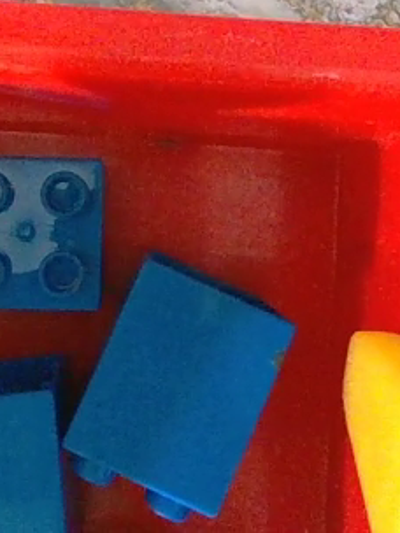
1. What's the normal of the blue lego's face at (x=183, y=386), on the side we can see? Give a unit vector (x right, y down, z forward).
x=0.09, y=0.10, z=-0.99
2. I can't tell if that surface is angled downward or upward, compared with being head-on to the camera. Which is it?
Downward
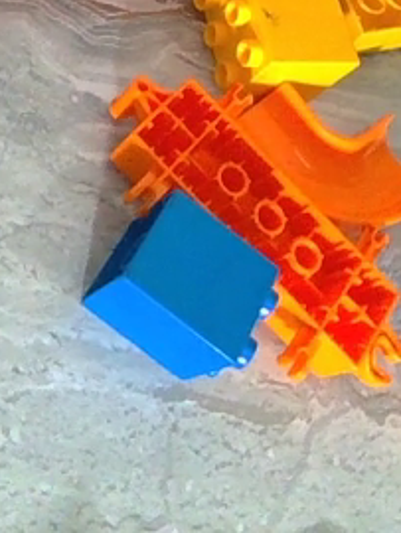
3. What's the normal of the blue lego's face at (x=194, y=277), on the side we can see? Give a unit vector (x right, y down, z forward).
x=0.46, y=-0.26, z=-0.85
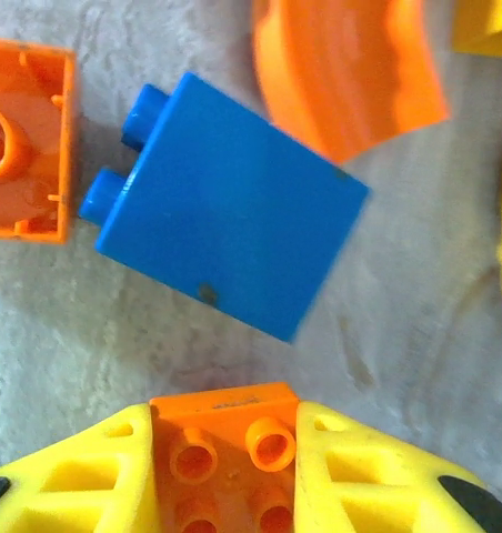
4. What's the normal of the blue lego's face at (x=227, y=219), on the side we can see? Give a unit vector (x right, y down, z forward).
x=0.32, y=0.16, z=-0.94
